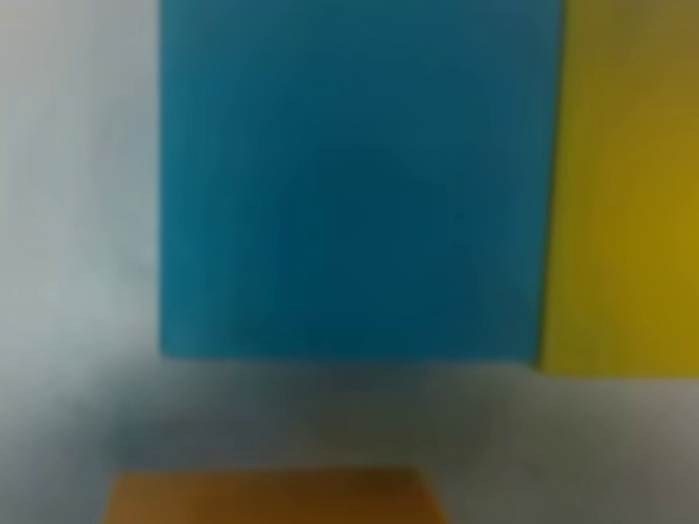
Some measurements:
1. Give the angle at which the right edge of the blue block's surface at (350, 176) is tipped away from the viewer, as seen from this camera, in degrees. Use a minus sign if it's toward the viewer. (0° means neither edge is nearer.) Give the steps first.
Normal (right, down, forward): [0.11, 0.03, -0.99]
Result: 6
